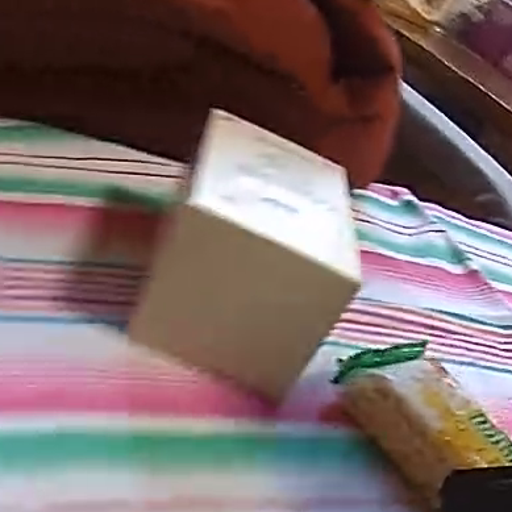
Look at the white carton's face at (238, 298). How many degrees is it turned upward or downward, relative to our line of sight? 23° downward
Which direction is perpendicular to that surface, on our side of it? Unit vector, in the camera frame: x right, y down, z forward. (-0.09, 0.34, -0.93)
